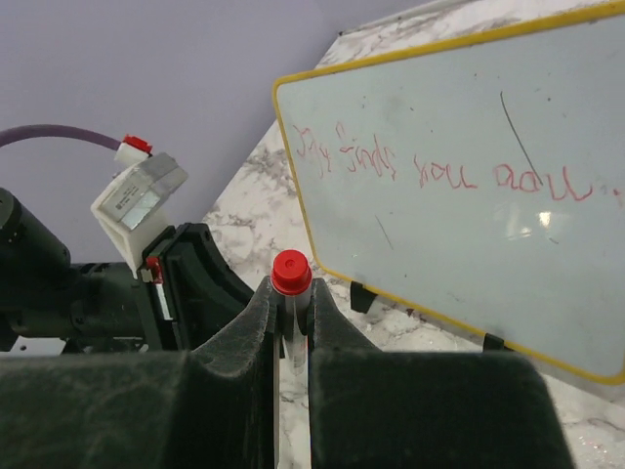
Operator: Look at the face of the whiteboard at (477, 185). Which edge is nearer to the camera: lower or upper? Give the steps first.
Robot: Normal (right, down, forward): [-0.76, 0.42, -0.50]
Result: upper
